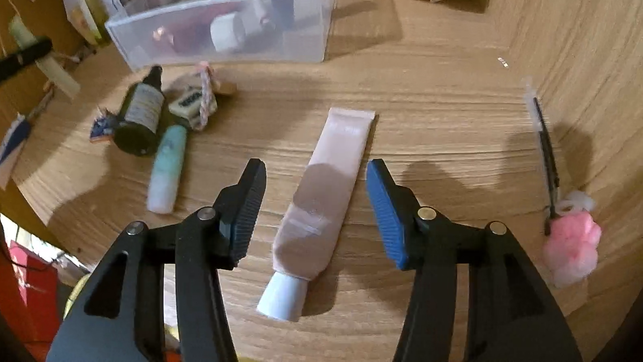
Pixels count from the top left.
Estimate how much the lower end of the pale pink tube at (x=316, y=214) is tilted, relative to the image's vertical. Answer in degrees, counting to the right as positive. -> -20
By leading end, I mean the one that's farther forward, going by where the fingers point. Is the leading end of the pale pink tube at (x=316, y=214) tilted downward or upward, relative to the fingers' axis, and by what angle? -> Upward by 31°
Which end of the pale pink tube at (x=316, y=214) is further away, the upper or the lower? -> The upper end
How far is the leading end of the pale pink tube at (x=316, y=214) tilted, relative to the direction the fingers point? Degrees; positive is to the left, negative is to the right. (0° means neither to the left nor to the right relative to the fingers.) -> -22
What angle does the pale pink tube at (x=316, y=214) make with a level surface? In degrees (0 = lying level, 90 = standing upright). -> 5°
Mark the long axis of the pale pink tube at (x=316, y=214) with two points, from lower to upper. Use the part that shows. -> (x=274, y=320) and (x=354, y=104)
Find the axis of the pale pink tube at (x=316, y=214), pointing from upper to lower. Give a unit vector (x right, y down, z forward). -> x=-0.31, y=0.84, z=-0.44
